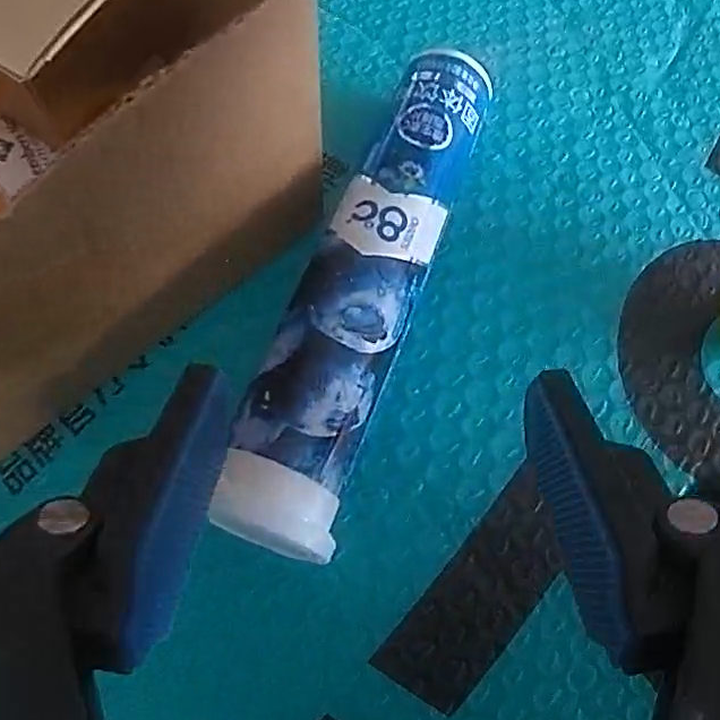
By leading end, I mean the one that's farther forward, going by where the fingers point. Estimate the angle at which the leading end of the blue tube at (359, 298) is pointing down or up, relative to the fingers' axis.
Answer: up by 37°
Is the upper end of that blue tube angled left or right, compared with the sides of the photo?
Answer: right
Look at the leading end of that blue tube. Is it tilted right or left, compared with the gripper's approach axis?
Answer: right
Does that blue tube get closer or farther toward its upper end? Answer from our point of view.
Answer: farther
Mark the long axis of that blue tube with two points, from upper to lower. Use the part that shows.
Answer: (464, 53) and (251, 541)
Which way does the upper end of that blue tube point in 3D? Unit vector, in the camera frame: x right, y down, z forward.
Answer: (0.35, -0.85, 0.39)
